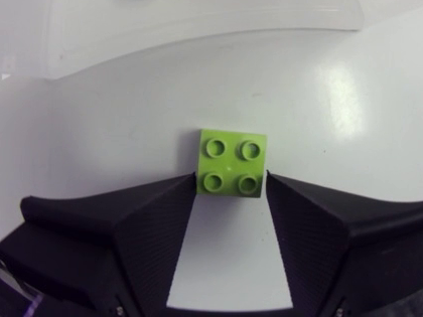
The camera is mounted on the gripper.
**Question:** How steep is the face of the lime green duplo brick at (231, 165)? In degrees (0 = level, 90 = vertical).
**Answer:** 4°.

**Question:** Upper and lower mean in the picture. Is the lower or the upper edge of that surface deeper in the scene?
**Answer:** Lower.

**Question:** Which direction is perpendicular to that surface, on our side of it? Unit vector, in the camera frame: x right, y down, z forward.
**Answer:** [-0.06, 0.18, -0.98]

